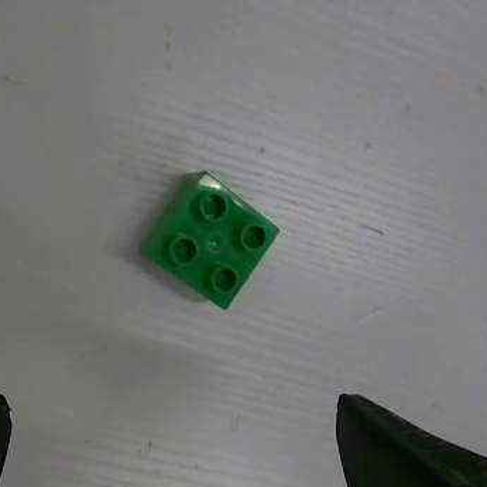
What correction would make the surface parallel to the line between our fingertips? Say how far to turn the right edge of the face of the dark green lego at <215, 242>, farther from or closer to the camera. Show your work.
Normal (right, down, forward): x=0.34, y=0.08, z=-0.94
Line between the fingertips: x=1.00, y=0.00, z=0.09
Result: turn it 15 deg closer to the camera
